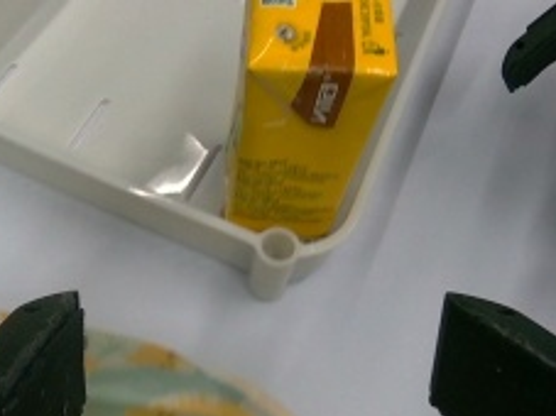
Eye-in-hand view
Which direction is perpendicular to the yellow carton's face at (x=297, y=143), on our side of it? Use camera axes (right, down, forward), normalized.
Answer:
(0.00, 0.79, -0.62)
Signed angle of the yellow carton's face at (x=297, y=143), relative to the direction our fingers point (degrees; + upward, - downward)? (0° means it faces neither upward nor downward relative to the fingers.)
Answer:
-44
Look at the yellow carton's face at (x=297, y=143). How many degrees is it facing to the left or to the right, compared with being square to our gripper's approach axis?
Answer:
5 deg left
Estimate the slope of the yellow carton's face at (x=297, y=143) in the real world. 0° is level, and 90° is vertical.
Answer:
85 deg
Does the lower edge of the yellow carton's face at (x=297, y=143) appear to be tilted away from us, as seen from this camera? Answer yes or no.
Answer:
yes
